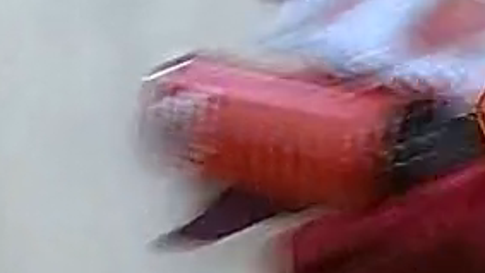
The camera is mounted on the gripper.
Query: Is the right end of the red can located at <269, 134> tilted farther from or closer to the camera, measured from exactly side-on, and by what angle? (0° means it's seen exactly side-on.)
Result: 31° closer
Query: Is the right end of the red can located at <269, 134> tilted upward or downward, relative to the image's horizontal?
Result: Down
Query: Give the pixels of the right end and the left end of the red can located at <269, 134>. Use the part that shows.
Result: <399, 166> and <141, 100>
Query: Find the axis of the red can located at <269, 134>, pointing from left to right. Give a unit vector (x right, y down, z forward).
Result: (0.82, 0.20, -0.53)
